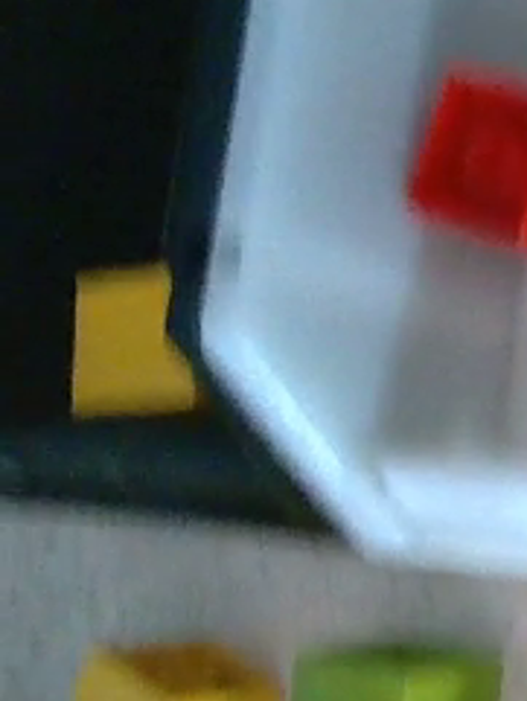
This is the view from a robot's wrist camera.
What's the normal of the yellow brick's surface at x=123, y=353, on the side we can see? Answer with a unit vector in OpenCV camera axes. [-0.71, -0.15, -0.69]
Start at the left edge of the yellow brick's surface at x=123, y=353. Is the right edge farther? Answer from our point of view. nope
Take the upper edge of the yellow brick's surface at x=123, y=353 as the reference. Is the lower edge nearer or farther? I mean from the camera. nearer
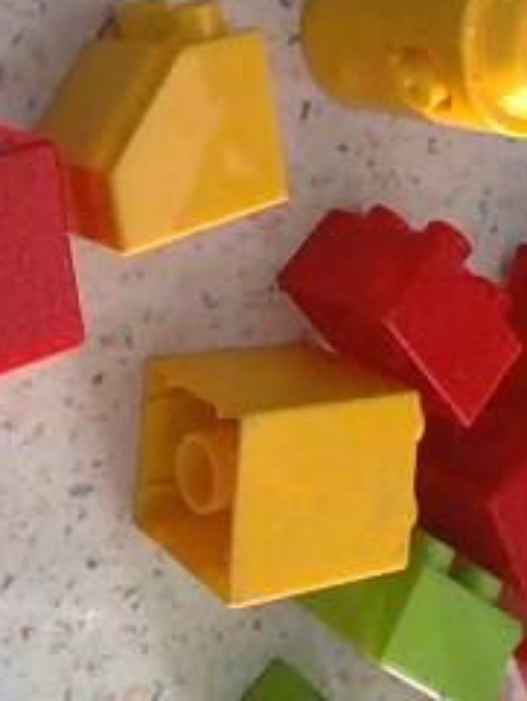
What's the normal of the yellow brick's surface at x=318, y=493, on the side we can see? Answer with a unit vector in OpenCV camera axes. [0.57, 0.24, -0.79]
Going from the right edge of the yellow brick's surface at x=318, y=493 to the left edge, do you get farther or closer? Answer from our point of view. closer
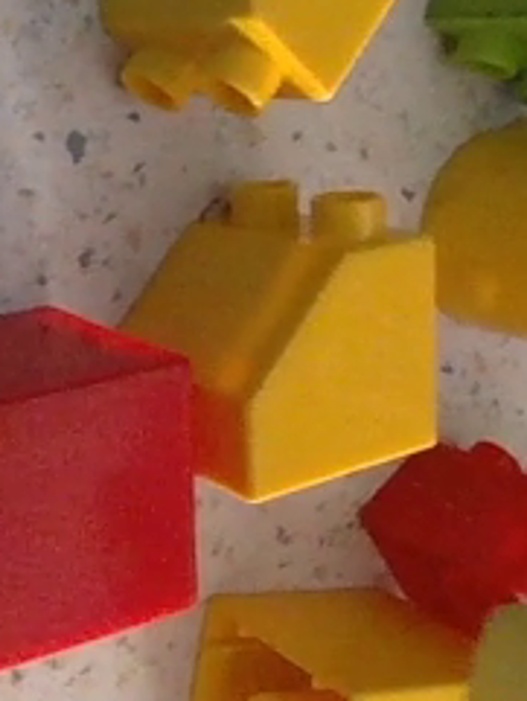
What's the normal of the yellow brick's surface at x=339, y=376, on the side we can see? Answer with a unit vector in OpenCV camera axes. [0.64, 0.20, -0.75]
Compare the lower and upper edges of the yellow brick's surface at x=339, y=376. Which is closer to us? upper
